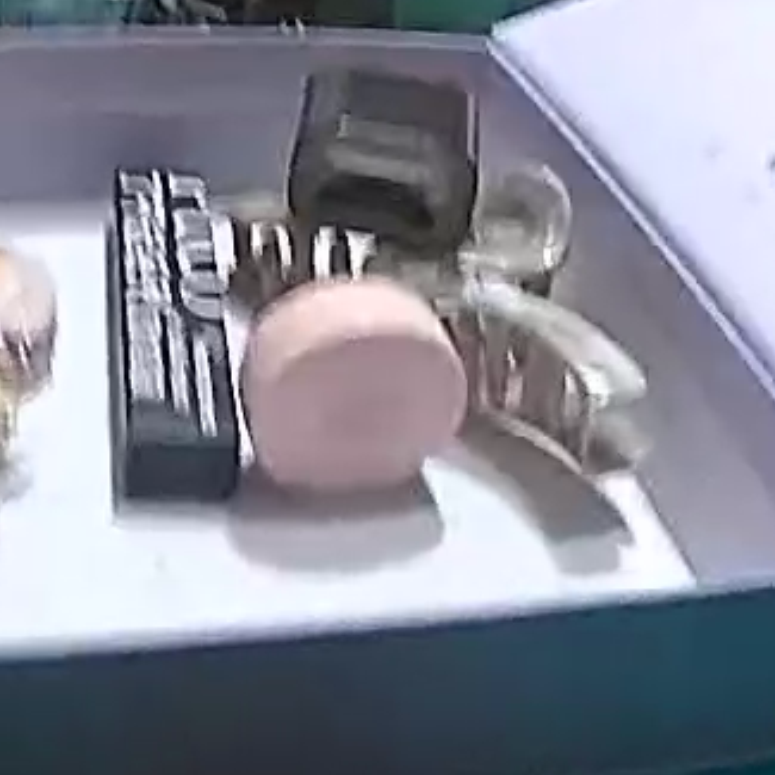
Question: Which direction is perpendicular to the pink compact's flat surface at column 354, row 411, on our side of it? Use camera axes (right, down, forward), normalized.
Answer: [0.31, 0.58, -0.75]

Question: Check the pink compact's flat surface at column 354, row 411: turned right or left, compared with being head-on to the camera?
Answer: right

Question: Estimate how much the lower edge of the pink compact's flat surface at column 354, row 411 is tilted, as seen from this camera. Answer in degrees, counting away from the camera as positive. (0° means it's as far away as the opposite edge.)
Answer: 38

